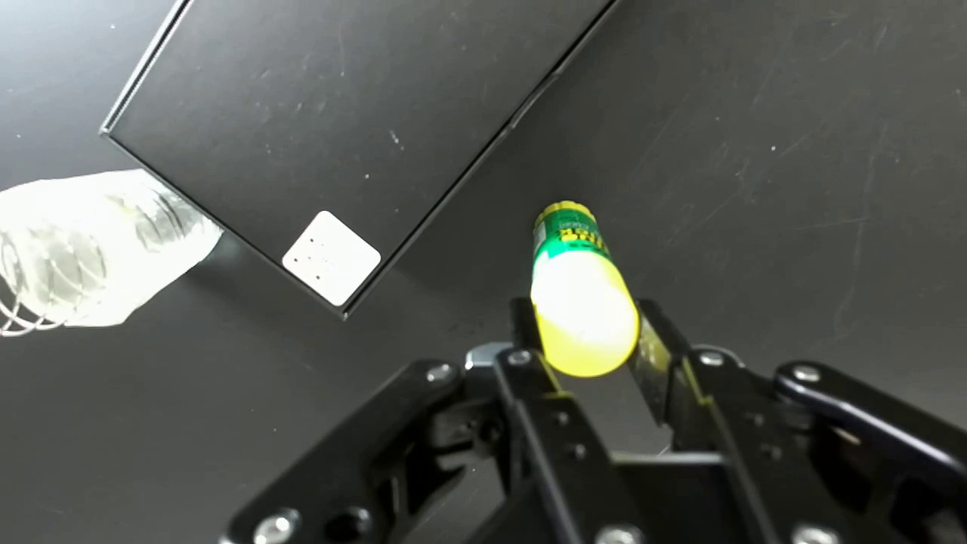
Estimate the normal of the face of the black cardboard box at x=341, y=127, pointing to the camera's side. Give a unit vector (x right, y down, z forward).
(-0.01, 0.32, -0.95)
